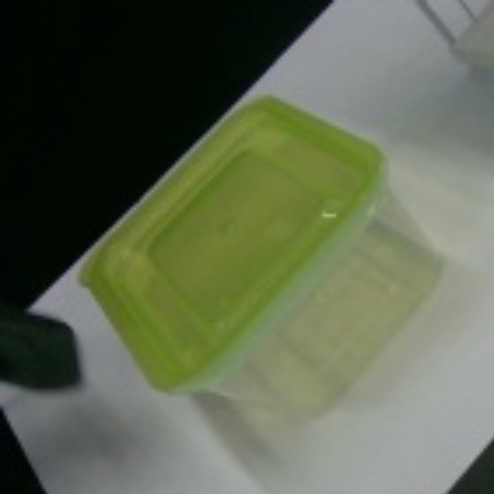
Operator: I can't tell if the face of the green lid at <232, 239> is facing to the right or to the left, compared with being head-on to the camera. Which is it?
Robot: to the left
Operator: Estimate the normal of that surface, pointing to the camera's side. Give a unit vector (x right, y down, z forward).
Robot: x=-0.73, y=-0.58, z=-0.36
